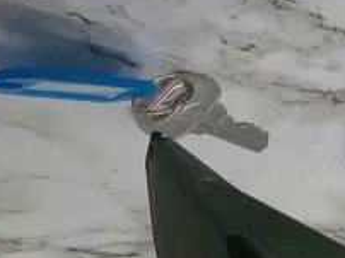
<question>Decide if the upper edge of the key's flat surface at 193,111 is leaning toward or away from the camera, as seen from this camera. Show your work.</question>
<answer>Normal (right, down, forward): (0.33, 0.74, -0.59)
Result: Toward the camera.</answer>
